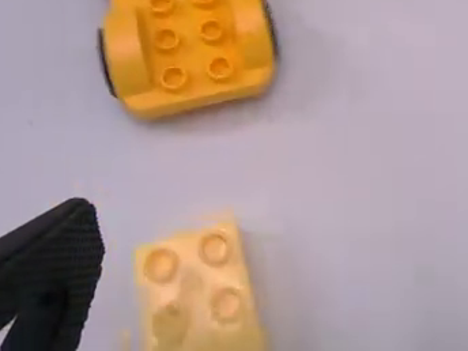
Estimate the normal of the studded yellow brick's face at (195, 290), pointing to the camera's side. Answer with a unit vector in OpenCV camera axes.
x=0.00, y=-0.22, z=-0.98
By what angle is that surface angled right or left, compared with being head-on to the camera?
Left by 3 degrees
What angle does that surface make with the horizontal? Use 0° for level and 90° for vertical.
4 degrees
